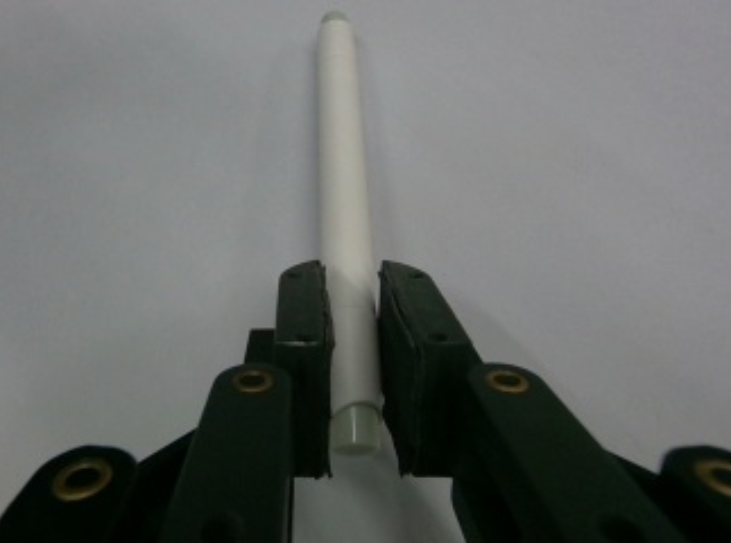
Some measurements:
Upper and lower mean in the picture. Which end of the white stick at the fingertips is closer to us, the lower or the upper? lower
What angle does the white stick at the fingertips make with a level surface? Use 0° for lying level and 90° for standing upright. 2 degrees
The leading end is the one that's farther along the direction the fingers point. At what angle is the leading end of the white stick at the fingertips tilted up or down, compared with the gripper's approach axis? up by 40 degrees
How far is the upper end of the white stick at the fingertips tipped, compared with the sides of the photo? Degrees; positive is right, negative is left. -4
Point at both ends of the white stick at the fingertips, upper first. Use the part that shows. (331, 12) and (361, 453)
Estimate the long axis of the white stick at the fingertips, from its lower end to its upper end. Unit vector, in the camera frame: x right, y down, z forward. (-0.07, -0.84, 0.54)
